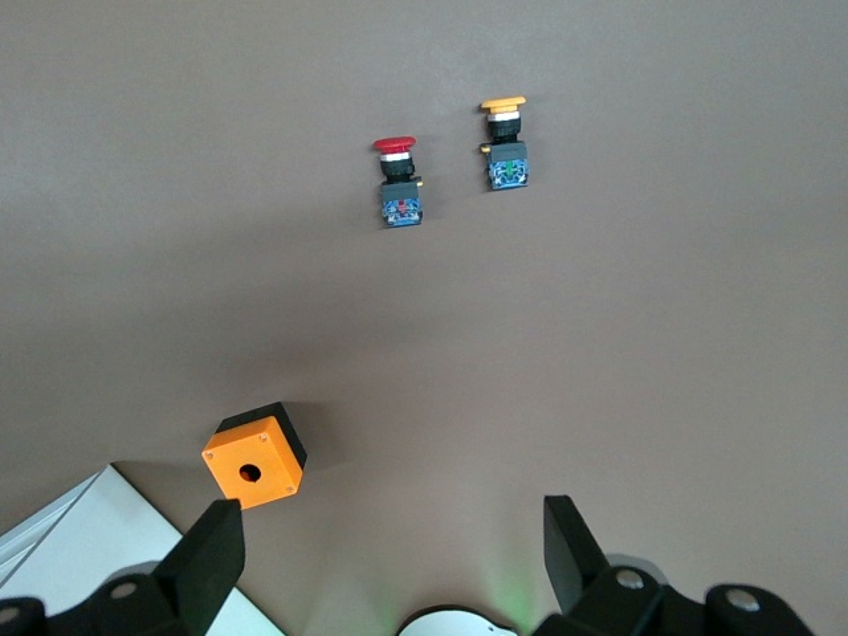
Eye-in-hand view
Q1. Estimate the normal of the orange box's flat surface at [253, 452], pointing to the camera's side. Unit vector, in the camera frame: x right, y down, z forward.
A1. (0.03, 0.32, -0.95)

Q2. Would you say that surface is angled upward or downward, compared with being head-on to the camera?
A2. down

